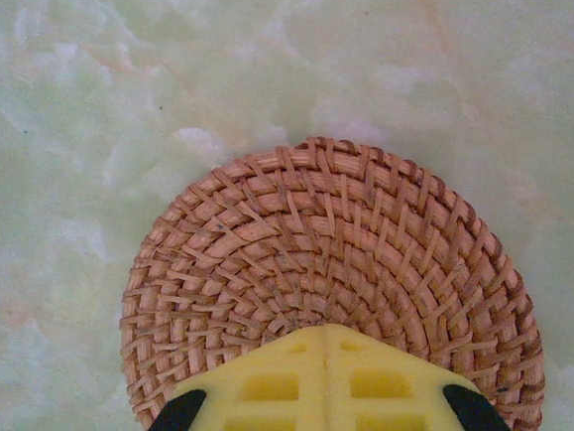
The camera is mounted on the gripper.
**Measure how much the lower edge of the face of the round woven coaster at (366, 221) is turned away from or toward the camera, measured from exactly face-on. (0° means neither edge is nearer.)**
9° away

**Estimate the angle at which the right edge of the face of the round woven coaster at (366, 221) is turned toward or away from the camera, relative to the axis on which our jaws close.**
10° toward

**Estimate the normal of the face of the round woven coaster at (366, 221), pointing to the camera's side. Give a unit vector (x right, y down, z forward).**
(-0.26, 0.13, -0.96)

